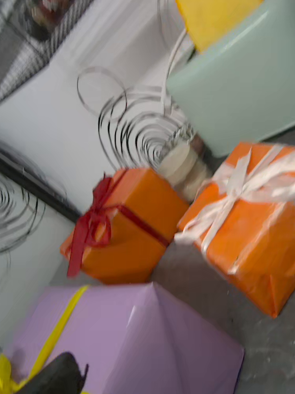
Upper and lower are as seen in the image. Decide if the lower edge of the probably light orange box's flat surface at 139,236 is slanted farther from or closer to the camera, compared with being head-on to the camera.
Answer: farther
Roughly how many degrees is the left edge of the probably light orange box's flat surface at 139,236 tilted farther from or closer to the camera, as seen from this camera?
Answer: 24 degrees closer
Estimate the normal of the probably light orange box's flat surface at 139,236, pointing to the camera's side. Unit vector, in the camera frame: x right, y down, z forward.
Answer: (0.43, 0.08, -0.90)
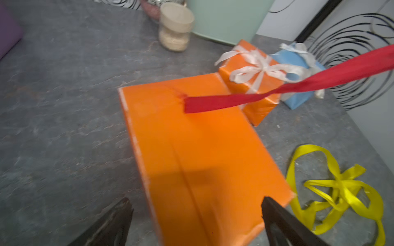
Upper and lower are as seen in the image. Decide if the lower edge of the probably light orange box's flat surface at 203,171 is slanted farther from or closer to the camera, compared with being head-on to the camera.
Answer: closer
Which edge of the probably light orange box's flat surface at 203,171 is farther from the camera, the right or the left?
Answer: right
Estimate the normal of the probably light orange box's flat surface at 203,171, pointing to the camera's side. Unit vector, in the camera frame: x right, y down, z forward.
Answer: (0.27, -0.46, -0.85)
